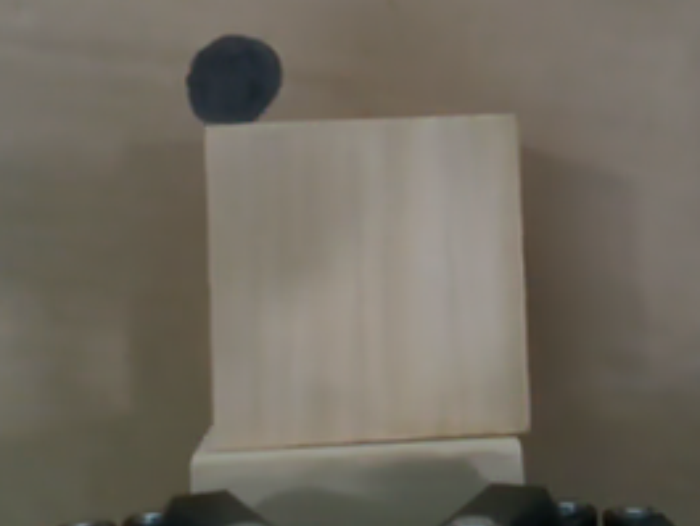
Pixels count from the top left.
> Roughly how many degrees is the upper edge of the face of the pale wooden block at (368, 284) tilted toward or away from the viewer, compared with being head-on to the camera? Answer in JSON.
{"direction": "away", "degrees": 5}
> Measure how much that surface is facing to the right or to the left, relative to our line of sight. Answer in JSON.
{"direction": "right", "degrees": 3}
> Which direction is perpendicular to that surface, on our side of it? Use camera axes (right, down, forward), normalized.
[0.04, -0.11, -0.99]
